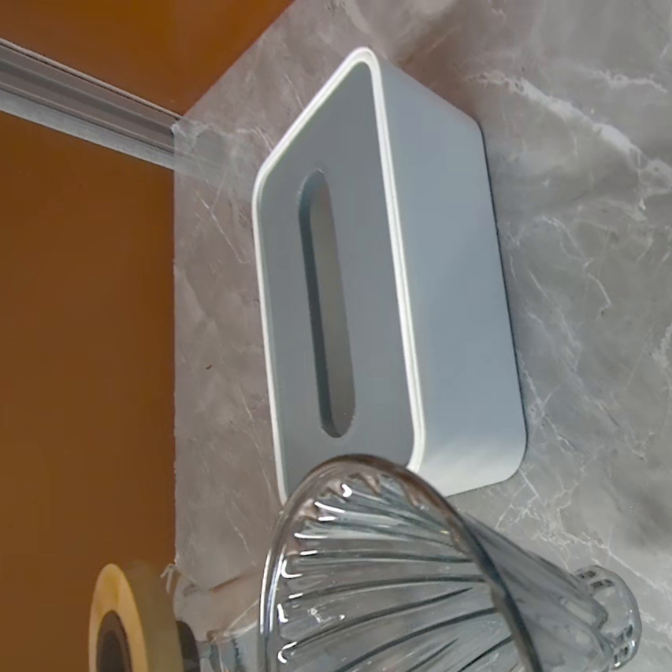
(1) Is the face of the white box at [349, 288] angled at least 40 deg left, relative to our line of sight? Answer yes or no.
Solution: Yes.
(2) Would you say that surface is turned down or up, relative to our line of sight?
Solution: Up.
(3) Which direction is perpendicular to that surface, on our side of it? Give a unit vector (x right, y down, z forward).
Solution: [-0.88, -0.11, -0.46]
